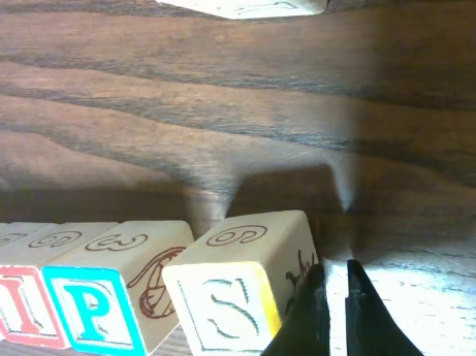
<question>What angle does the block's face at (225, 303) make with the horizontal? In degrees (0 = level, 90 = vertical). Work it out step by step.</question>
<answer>Normal (right, down, forward): (-0.45, 0.28, -0.85)
Up: (-0.49, 0.30, -0.82)
Result: 3°</answer>
